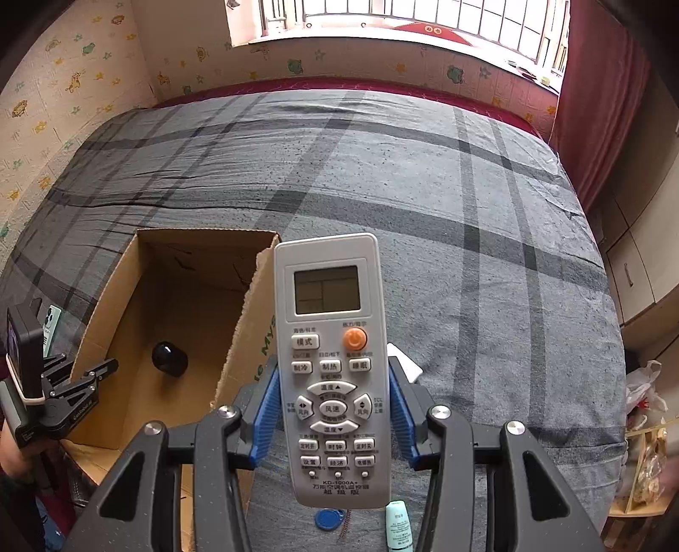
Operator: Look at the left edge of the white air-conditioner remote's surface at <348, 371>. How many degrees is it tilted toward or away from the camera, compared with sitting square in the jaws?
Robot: away from the camera by 5 degrees
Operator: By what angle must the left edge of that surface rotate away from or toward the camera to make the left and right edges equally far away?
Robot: turn it toward the camera by 2 degrees
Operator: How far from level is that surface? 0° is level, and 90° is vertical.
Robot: 19 degrees
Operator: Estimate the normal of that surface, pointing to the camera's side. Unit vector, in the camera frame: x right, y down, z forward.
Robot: x=-0.07, y=-0.24, z=-0.97
